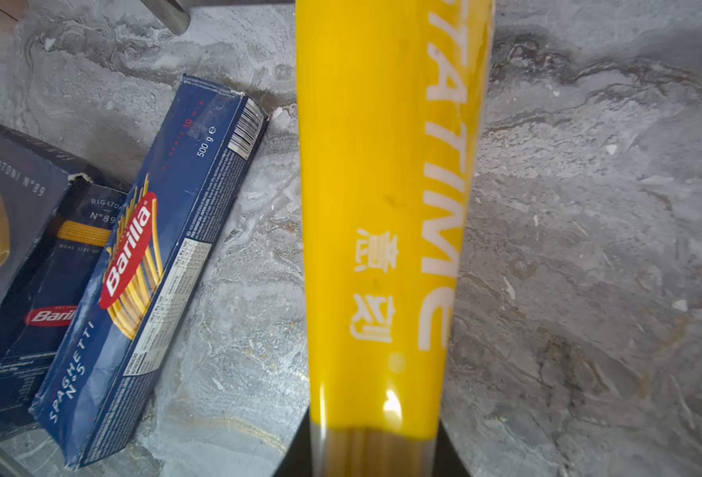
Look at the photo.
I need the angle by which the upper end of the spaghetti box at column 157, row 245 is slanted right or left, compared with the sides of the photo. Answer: 24 degrees right
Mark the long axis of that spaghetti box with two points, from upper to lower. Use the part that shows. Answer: column 229, row 84 and column 58, row 469
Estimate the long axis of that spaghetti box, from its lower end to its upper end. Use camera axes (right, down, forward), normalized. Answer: (0.38, -0.92, 0.05)
